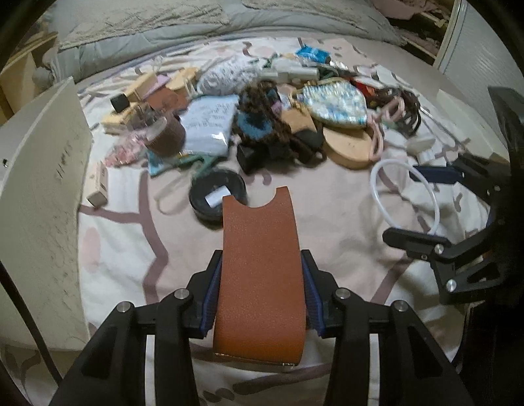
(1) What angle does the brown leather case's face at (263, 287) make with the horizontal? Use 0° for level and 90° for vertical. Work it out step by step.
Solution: Normal (right, down, forward): [-0.01, -0.65, -0.76]
Up: [0.03, -0.52, -0.85]
Result: 10 degrees.
